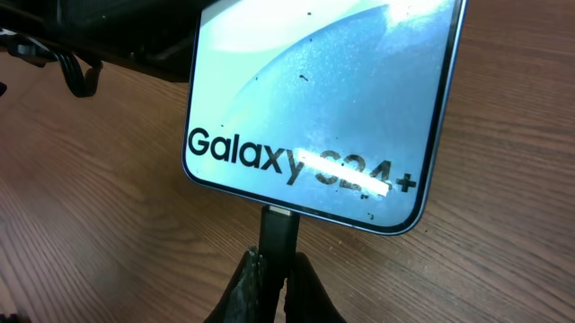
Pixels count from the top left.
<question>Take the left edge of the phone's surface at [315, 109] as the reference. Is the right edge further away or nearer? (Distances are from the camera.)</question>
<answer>nearer</answer>
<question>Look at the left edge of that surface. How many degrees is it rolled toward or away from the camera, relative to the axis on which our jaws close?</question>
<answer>19° away</answer>
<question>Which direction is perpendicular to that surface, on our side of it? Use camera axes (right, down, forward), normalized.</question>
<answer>x=-0.32, y=0.05, z=-0.95</answer>
